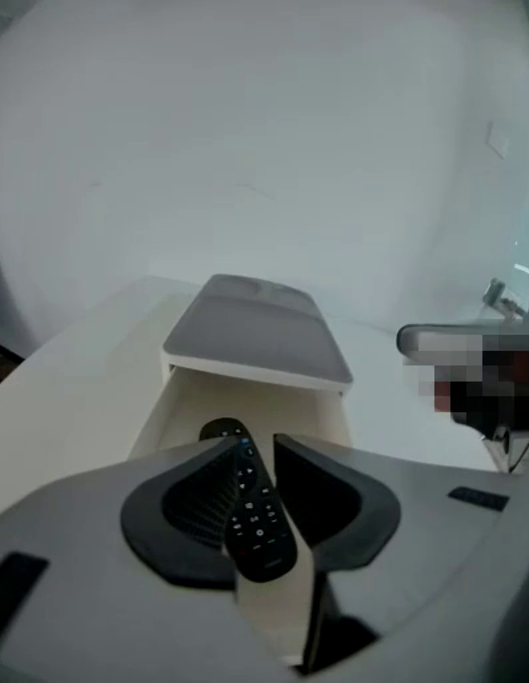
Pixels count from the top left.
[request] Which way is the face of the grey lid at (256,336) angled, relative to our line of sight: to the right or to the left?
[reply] Right.
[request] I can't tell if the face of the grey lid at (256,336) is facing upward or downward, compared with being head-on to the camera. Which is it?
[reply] Up.
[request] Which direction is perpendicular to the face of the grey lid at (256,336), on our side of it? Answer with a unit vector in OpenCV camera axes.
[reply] (0.21, -0.80, -0.56)
